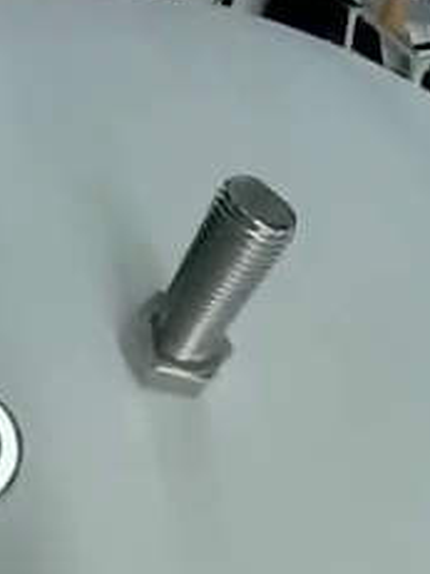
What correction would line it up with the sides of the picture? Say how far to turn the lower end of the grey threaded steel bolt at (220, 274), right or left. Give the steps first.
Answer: Ends: lower (171, 364); upper (266, 184)
Result: turn it 28 degrees right
